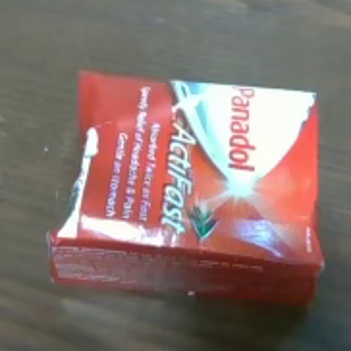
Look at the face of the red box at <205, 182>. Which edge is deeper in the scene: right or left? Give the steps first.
Normal (right, down, forward): (0.10, -0.51, -0.86)
Result: The right edge.
